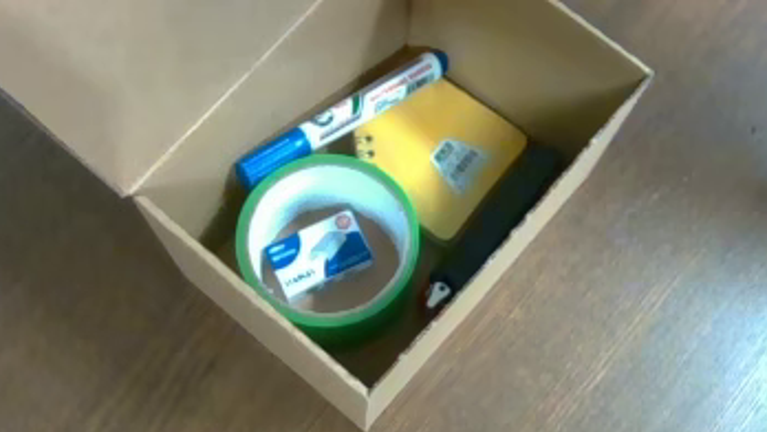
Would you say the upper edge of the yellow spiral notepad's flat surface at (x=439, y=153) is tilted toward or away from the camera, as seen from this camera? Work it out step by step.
Normal (right, down, forward): (0.07, -0.41, -0.91)
Result: Away.
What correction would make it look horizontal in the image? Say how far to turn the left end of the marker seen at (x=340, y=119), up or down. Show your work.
Ends: left (x=237, y=176); right (x=447, y=59)
Result: Turn it up by 29 deg.
